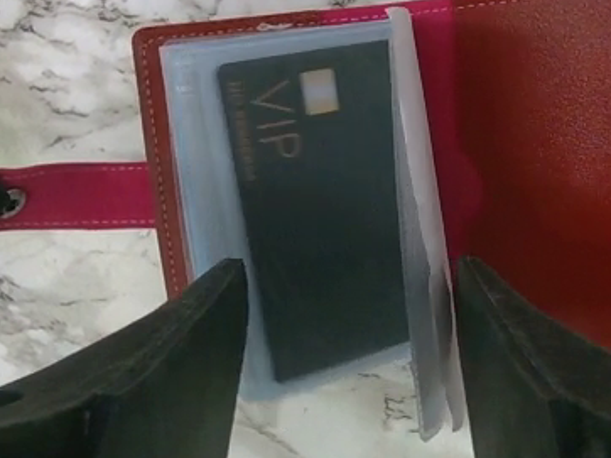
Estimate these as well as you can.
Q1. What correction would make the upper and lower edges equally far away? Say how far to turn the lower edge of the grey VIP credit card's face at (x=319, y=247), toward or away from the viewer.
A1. Turn it 15 deg toward the viewer.

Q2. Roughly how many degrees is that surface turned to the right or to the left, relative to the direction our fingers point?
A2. 7 deg right.

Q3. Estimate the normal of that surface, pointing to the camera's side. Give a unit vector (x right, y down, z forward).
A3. (-0.01, 0.24, -0.97)

